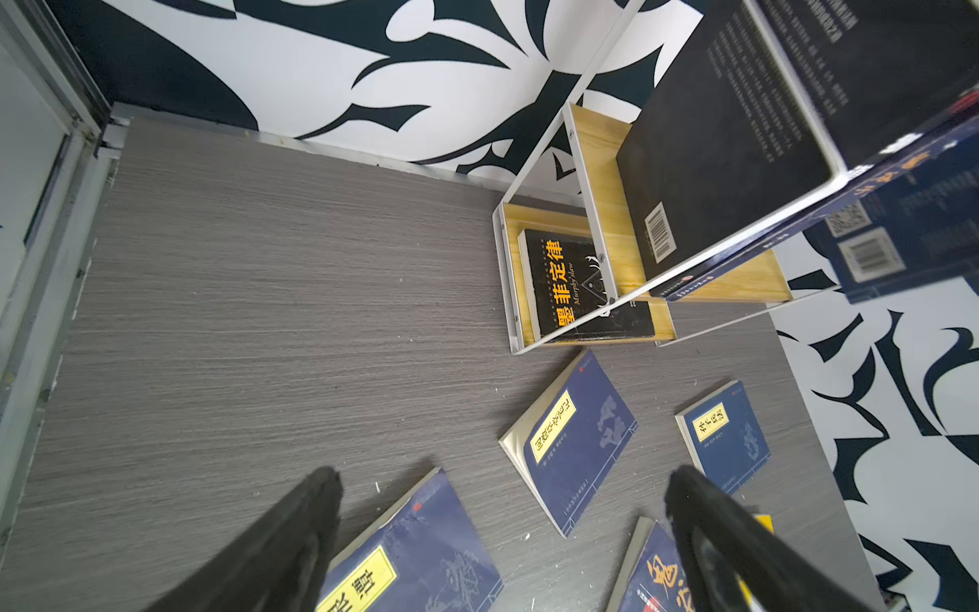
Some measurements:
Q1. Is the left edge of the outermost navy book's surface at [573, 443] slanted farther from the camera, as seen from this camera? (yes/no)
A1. no

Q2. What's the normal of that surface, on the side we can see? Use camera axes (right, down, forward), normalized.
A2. x=0.50, y=-0.25, z=-0.83

